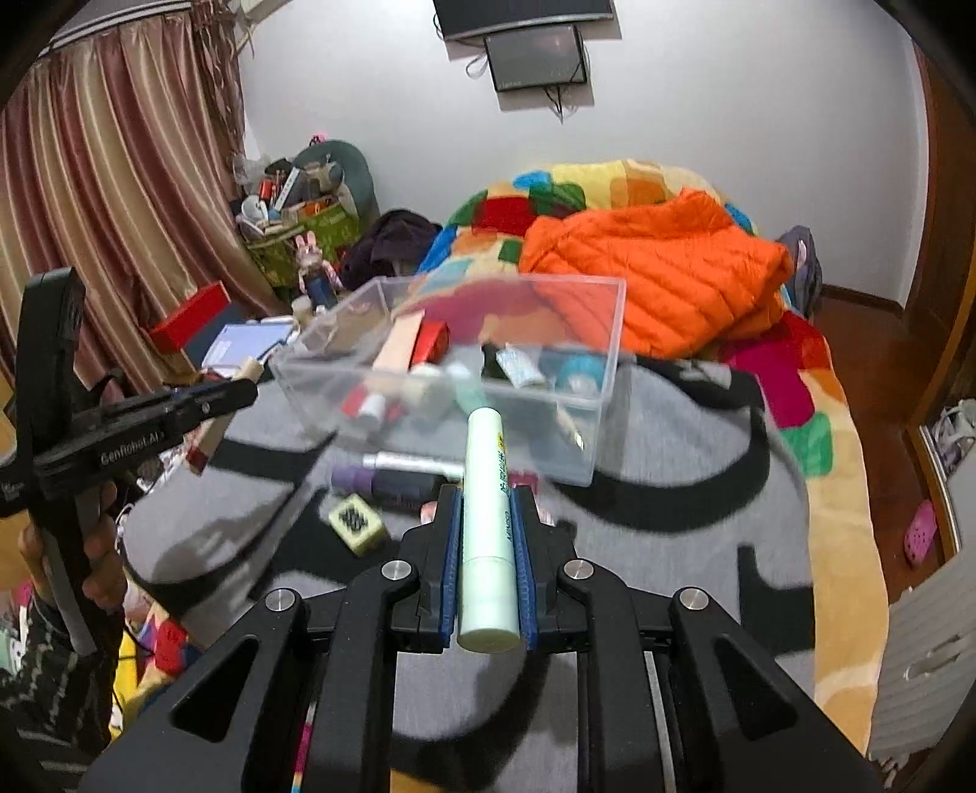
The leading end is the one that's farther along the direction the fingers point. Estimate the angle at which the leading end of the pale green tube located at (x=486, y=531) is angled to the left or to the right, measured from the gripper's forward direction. 0 deg.
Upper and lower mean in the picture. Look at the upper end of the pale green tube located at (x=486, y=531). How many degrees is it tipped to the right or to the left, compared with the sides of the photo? 1 deg left.
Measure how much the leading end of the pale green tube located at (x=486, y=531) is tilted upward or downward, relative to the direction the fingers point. 13 deg up.
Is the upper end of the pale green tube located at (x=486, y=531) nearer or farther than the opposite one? Farther.
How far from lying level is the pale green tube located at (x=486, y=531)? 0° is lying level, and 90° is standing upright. 11 deg.
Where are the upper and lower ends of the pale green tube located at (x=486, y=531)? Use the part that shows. (x=484, y=406) and (x=487, y=654)
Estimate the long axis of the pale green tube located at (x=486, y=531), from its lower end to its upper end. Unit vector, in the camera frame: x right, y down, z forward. [-0.01, -0.45, 0.89]
